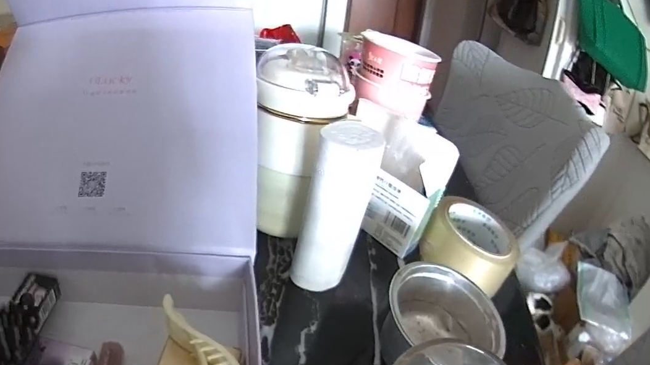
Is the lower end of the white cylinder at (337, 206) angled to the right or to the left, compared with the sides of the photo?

left

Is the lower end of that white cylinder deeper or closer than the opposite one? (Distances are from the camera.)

deeper

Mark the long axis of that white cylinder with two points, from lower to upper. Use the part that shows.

(313, 292) and (357, 120)

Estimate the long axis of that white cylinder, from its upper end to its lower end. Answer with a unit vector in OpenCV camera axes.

x=-0.19, y=0.85, z=0.50

